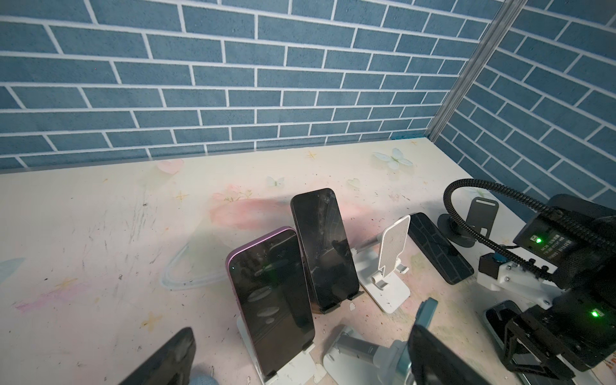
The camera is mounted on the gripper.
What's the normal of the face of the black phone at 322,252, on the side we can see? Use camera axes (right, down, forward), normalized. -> [0.39, -0.24, -0.89]
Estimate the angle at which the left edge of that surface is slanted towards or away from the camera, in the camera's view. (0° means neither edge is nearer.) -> 27° towards.
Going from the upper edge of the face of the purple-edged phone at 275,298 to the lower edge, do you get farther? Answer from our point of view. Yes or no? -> Yes.
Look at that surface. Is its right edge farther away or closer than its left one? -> Farther away.
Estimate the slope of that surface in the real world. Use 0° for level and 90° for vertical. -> 58°.
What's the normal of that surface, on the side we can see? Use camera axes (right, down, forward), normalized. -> [0.58, 0.16, -0.80]
